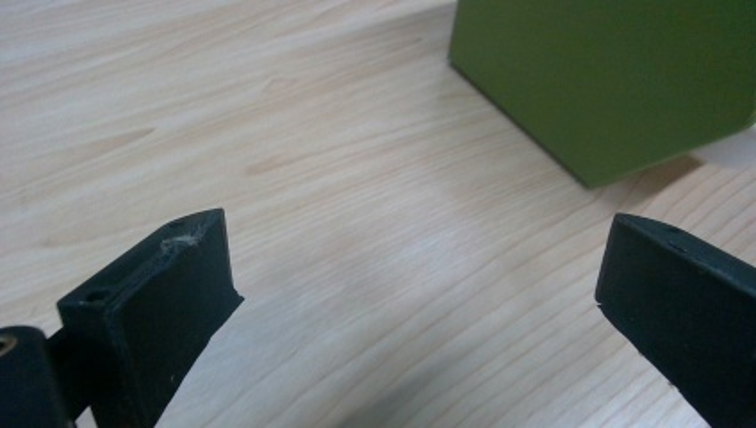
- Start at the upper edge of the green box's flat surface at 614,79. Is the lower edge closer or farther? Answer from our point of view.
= Farther.
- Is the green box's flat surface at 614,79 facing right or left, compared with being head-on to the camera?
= Left.
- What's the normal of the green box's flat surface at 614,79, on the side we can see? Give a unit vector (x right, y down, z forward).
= (-0.86, 0.40, -0.31)
